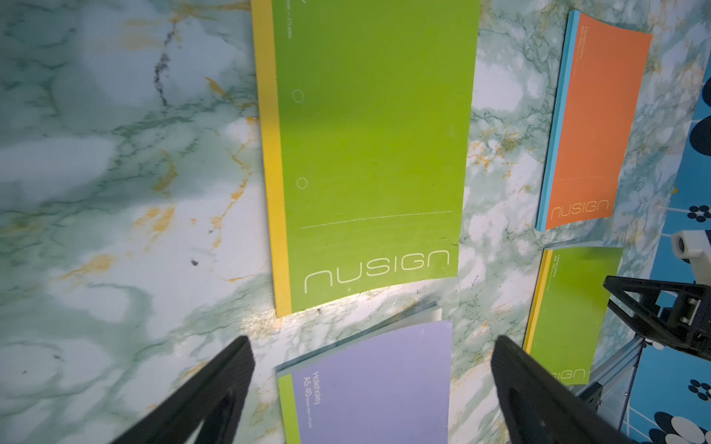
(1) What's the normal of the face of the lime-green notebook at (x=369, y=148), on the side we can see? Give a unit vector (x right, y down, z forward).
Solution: [0.39, 0.26, -0.89]
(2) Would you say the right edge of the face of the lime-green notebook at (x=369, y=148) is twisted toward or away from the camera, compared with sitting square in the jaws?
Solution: away
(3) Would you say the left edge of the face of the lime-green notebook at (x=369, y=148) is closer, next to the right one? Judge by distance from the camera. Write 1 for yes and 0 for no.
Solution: 1
